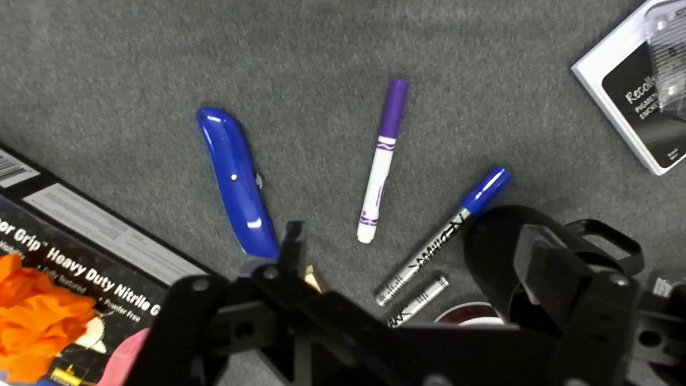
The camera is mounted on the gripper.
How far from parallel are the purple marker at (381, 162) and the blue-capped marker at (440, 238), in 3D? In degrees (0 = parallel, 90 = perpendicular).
28 degrees

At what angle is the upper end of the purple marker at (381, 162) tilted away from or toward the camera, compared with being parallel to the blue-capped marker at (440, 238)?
5 degrees toward the camera

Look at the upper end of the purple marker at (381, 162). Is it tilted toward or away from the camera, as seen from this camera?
toward the camera

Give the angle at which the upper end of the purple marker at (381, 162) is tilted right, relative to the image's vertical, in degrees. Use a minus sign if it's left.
13

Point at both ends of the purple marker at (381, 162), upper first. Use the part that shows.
(400, 79) and (363, 242)

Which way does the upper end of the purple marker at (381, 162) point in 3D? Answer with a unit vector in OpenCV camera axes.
[0.20, -0.95, -0.26]

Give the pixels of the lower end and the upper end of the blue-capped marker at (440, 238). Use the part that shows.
(377, 303) and (506, 170)

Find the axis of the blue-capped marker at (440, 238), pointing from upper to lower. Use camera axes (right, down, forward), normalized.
[-0.64, 0.74, 0.21]

